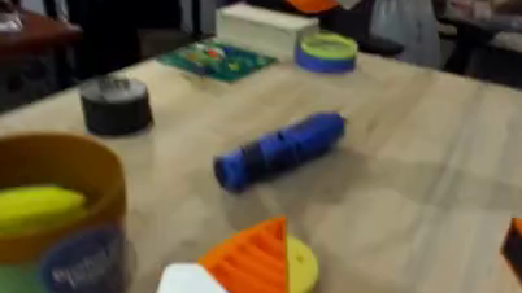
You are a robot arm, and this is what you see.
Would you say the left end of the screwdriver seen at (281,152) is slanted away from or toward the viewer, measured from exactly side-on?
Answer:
toward the viewer
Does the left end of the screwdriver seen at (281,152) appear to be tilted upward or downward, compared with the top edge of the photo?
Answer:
downward
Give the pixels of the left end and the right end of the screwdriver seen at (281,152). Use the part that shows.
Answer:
(217,181) and (346,123)
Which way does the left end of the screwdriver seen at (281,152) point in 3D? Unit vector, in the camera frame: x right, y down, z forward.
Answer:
[-0.75, 0.32, -0.58]
